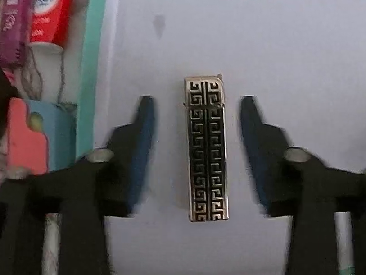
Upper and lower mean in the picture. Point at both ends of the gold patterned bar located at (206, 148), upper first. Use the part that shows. (203, 75) and (208, 221)
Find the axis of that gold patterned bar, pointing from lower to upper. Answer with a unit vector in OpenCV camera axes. x=-0.03, y=-0.99, z=-0.10
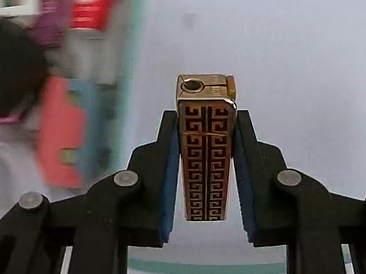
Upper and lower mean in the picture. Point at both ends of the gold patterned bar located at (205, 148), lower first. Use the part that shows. (206, 221) and (204, 74)
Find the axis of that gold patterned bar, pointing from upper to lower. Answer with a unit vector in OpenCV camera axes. x=0.04, y=0.82, z=0.57
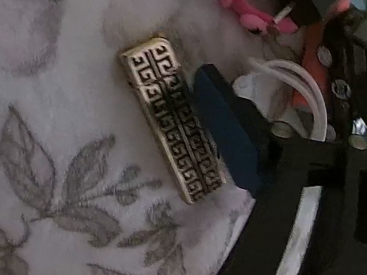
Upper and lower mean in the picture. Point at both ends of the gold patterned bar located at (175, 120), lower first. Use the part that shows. (205, 198) and (142, 42)
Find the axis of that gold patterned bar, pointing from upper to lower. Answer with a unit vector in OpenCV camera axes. x=0.34, y=0.84, z=0.42
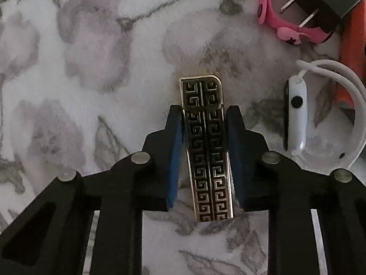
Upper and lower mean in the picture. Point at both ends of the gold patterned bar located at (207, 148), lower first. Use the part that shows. (214, 220) and (200, 75)
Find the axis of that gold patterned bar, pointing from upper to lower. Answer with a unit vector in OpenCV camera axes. x=0.10, y=0.96, z=0.27
